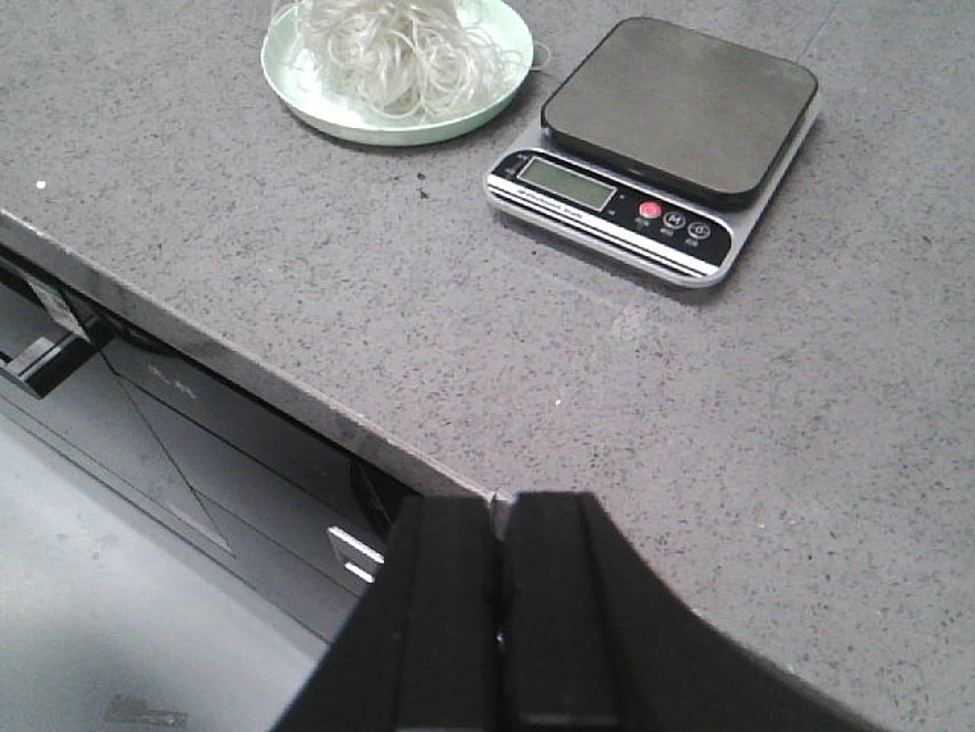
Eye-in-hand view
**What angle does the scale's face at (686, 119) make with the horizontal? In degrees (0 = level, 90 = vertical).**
1 degree

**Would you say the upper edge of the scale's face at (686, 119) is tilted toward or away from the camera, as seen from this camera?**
away

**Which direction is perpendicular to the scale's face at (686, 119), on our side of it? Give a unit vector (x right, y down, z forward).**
x=0.02, y=-0.57, z=-0.82

